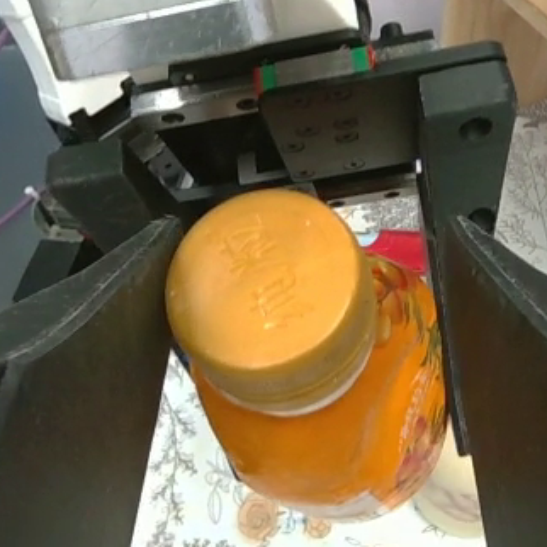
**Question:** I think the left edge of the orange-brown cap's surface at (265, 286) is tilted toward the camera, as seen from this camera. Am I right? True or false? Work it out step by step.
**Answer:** Normal (right, down, forward): (-0.25, -0.37, -0.89)
Result: false

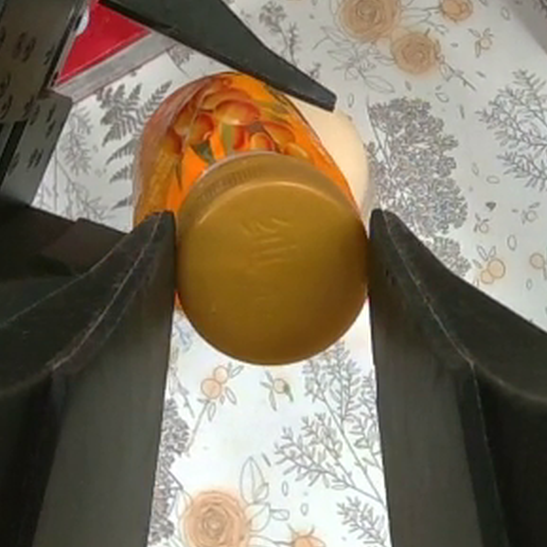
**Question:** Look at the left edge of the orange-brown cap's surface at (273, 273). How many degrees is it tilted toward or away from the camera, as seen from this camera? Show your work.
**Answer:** Normal (right, down, forward): (0.09, 0.34, -0.94)
Result: toward the camera by 5°

